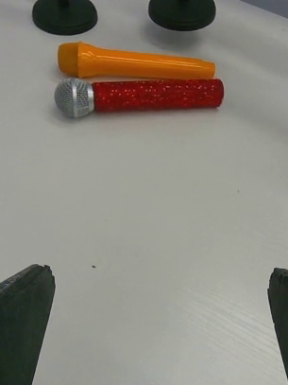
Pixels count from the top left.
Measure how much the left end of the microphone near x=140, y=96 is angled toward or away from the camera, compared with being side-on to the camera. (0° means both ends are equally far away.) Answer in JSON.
{"direction": "toward", "degrees": 13}
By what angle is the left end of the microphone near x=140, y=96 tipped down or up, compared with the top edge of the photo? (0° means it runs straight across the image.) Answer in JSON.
{"direction": "down", "degrees": 2}
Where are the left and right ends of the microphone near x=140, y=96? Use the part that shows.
x=54, y=98 and x=223, y=94
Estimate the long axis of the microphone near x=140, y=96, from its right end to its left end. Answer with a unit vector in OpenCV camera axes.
[-0.98, 0.09, -0.20]
